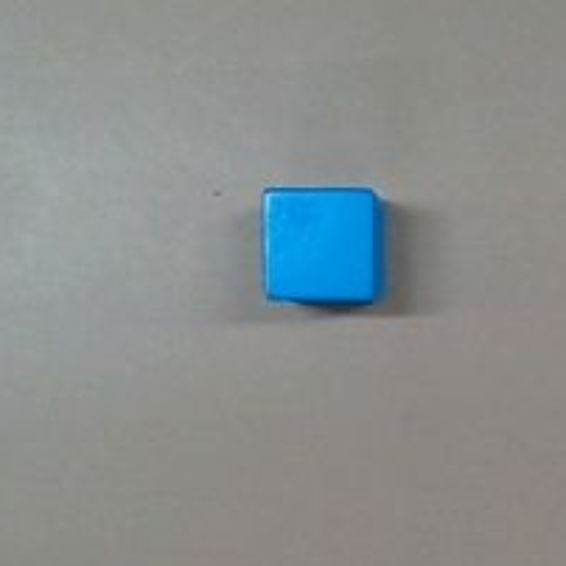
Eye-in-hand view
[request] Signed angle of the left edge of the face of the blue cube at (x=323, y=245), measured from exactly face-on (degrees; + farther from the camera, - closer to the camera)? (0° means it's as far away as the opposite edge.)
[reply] 7
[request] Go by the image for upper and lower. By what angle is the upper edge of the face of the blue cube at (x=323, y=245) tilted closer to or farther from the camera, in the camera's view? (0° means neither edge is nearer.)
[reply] 4 deg farther from the camera.
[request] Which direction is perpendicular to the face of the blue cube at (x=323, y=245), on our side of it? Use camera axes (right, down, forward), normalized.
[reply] [-0.15, -0.04, -0.99]
